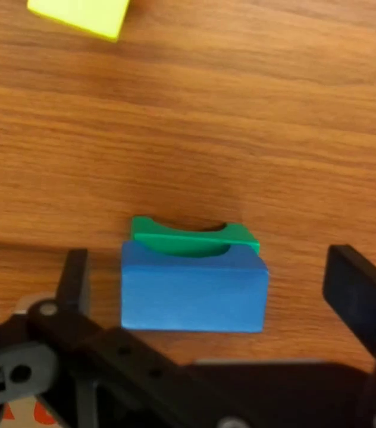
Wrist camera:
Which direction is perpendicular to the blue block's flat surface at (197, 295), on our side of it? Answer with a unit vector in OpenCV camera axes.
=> (0.11, 0.28, -0.95)
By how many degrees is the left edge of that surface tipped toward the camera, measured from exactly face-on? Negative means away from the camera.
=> 8
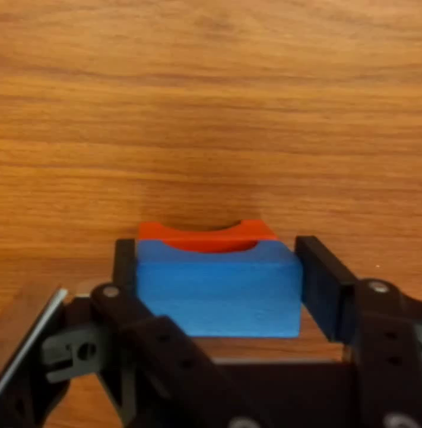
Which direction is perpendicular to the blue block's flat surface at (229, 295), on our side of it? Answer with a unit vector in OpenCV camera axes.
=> (0.14, 0.08, -0.99)
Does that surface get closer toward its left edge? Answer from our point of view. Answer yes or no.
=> yes
